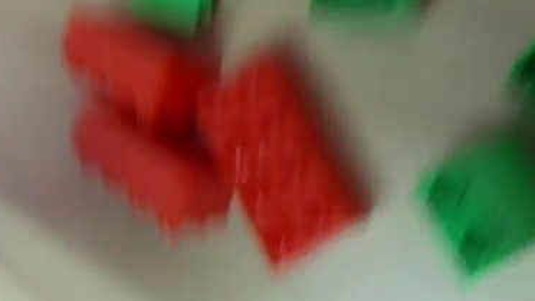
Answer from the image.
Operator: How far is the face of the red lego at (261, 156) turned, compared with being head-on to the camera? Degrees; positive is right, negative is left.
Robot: -26
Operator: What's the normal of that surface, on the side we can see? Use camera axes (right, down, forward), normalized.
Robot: (-0.43, -0.05, -0.90)
